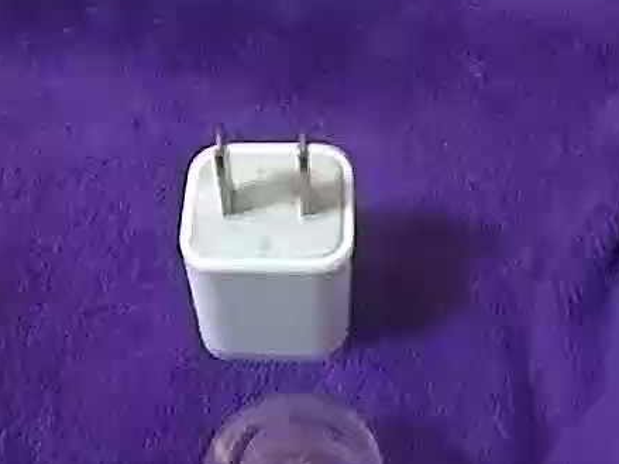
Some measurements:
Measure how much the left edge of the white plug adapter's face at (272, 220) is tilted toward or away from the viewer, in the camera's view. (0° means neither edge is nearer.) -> 6° away from the viewer
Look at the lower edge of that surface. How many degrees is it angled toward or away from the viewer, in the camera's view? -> 36° toward the viewer
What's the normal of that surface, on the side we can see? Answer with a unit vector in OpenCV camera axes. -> (-0.04, -0.58, -0.81)
